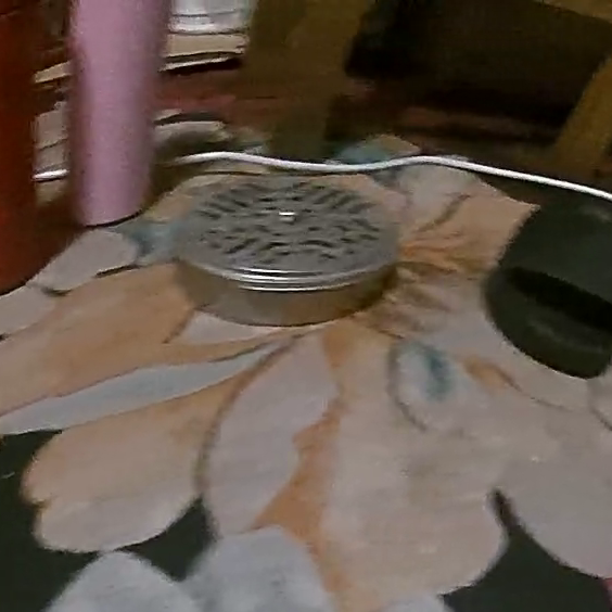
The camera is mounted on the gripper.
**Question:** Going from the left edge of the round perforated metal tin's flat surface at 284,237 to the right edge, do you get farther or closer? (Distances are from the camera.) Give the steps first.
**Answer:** Normal (right, down, forward): (0.12, -0.79, -0.61)
Result: Farther.

